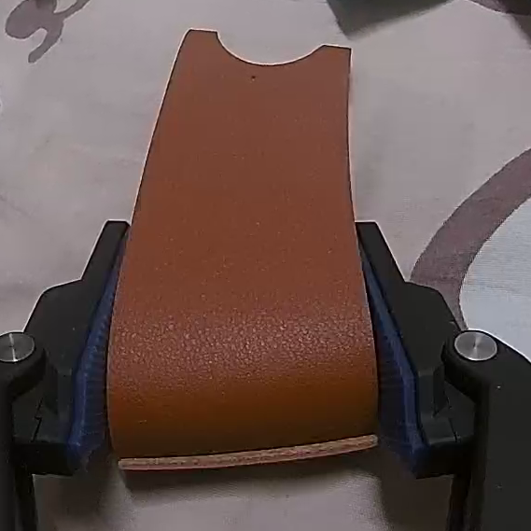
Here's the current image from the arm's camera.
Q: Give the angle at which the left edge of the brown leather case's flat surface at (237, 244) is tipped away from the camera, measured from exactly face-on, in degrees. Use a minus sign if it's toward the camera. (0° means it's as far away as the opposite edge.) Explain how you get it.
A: Normal (right, down, forward): x=-0.01, y=-0.56, z=-0.83
Result: 3
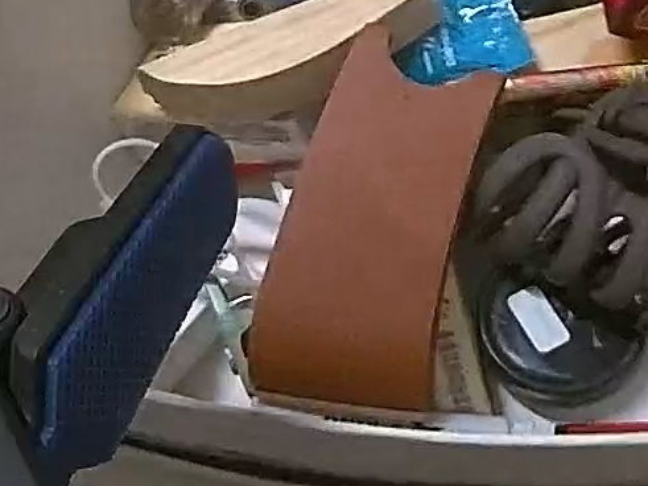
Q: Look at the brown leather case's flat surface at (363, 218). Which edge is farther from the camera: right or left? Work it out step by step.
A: Normal (right, down, forward): x=-0.20, y=-0.29, z=-0.93
Result: left
